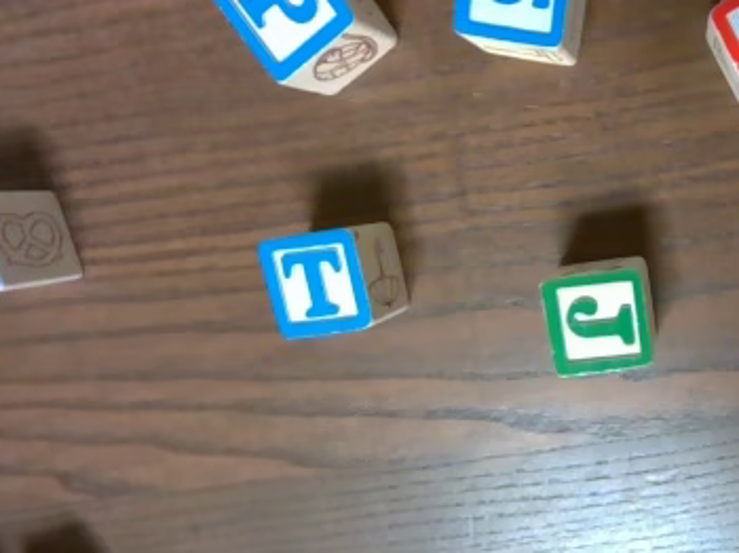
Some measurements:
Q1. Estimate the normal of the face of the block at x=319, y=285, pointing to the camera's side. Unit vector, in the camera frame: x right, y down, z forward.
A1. (-0.42, 0.15, -0.89)

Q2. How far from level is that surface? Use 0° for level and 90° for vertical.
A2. 1 degree.

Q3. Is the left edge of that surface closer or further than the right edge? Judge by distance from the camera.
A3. Further.

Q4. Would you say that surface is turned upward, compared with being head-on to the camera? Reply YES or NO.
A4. NO

